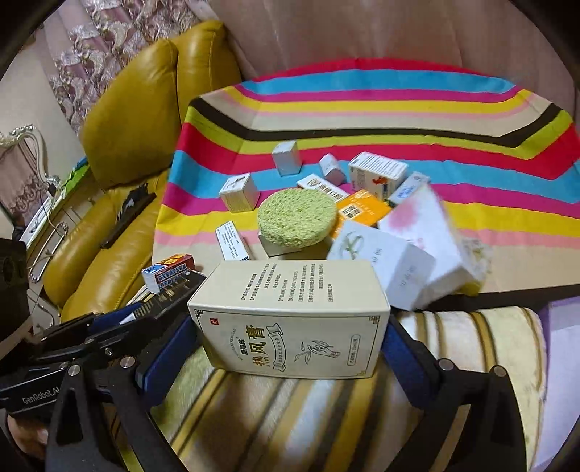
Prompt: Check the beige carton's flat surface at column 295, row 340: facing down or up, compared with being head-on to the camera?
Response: Down

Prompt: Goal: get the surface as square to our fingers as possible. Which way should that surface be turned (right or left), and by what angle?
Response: Turn it right by 8 degrees

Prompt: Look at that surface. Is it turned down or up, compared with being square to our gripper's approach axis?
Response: Down

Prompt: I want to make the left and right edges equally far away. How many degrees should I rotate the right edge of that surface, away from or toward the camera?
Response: Turn it away from the camera by 8 degrees

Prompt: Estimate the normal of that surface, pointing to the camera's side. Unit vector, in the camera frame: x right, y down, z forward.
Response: x=-0.12, y=0.33, z=-0.94

